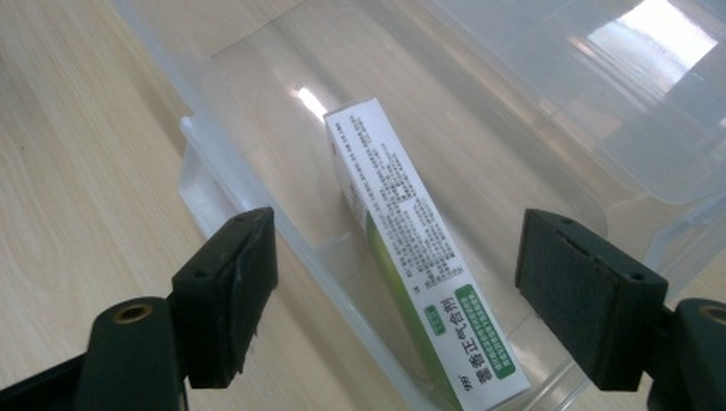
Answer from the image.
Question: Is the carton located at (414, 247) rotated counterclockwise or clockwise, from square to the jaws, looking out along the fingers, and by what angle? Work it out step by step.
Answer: Ends: upper (344, 105); lower (494, 410)
Axis, lower to upper (right, down, forward): [-0.40, -0.87, 0.30]
Fingers: [-0.01, -0.31, 0.95]
Result: 29° counterclockwise

